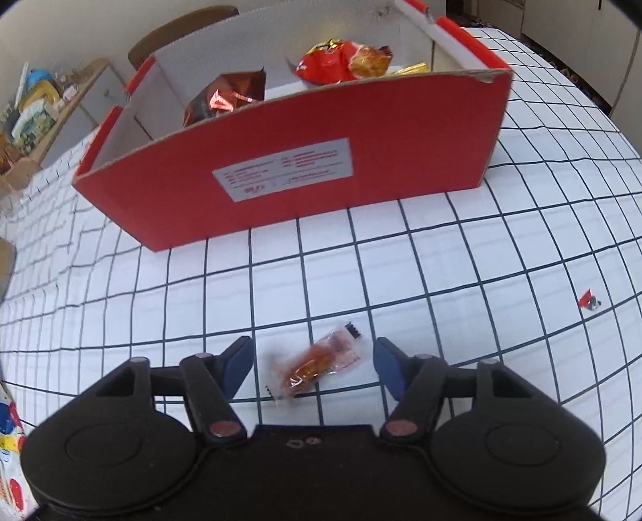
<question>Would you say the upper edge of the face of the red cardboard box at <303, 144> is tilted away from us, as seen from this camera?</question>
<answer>No.</answer>
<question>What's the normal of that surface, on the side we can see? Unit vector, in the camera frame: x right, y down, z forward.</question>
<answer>[0.12, 0.91, -0.40]</answer>
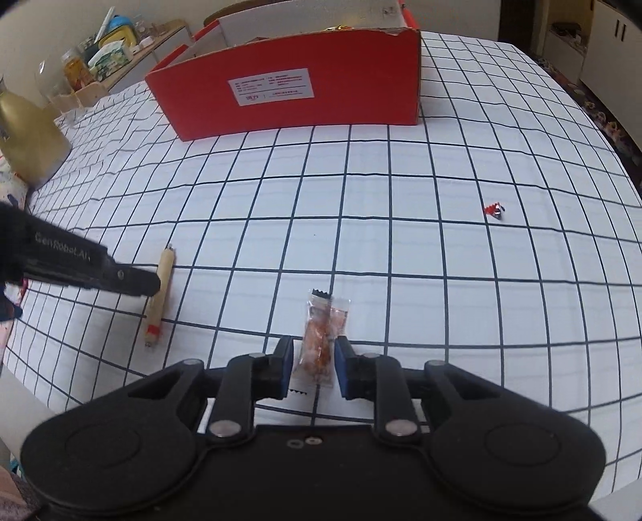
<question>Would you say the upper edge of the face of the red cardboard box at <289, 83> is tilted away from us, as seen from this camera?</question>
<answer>No.</answer>
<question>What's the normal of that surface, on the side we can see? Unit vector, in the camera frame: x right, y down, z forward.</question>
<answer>[-0.14, 0.90, -0.41]</answer>
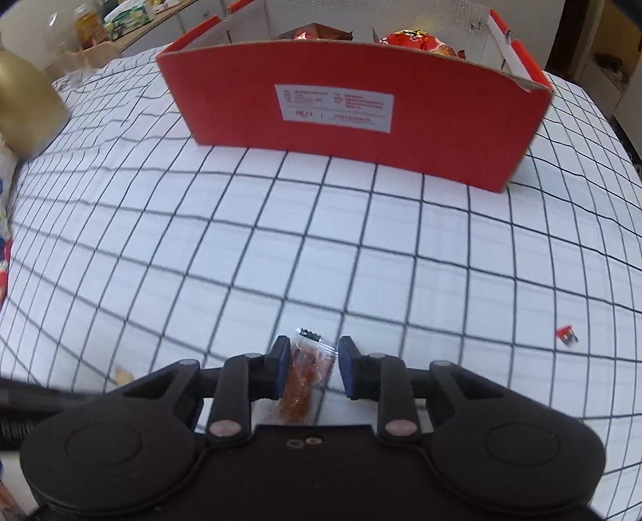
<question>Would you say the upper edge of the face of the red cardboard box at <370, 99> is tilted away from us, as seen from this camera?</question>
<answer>No.</answer>
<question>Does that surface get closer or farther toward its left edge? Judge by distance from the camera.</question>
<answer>Farther.</answer>
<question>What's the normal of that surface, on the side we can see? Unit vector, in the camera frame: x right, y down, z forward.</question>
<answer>[-0.27, 0.90, -0.35]</answer>
